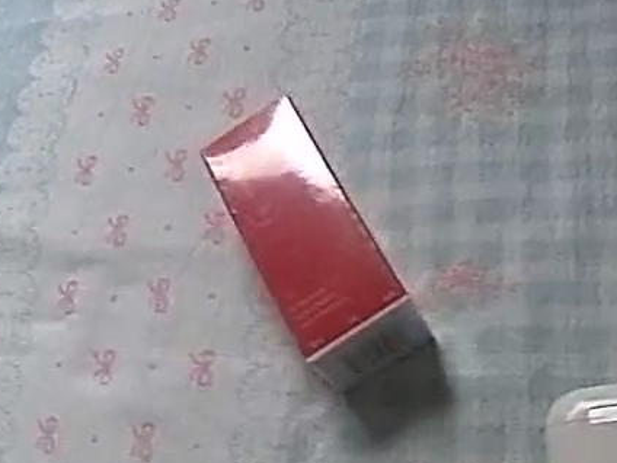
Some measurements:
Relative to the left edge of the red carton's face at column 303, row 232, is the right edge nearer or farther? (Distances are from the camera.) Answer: nearer
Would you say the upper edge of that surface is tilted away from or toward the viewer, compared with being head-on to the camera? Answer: away
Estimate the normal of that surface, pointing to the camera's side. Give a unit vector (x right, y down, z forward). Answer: x=-0.33, y=-0.41, z=-0.85
